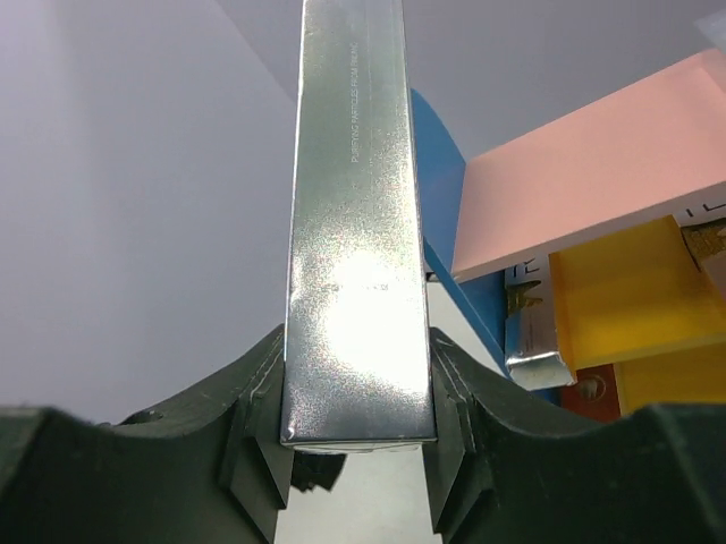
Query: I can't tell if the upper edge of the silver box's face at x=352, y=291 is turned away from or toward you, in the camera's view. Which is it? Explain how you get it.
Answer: Normal (right, down, forward): x=0.06, y=-0.40, z=-0.92
Result: Away
